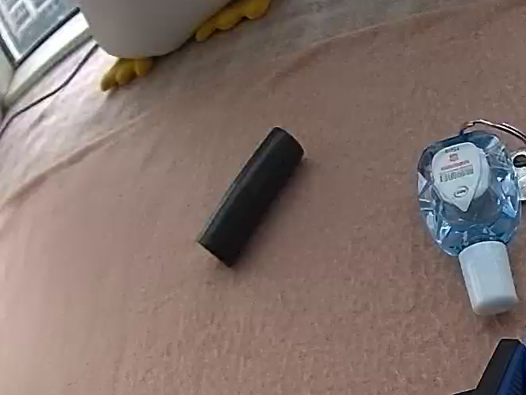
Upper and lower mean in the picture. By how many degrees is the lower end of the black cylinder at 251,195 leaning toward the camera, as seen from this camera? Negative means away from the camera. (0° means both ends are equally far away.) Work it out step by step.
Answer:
Ends: lower 215,258; upper 292,135
Axis, upper to lower (right, down, forward): (-0.57, 0.81, -0.14)
Result: 8
